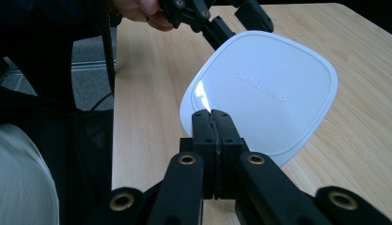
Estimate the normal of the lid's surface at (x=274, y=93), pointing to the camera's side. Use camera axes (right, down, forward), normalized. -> x=-0.09, y=-0.29, z=-0.95
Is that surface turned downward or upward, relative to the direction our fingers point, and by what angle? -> 35 degrees upward.
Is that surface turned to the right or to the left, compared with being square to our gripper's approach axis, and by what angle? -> 8 degrees to the left.
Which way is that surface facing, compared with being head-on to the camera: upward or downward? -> Upward.
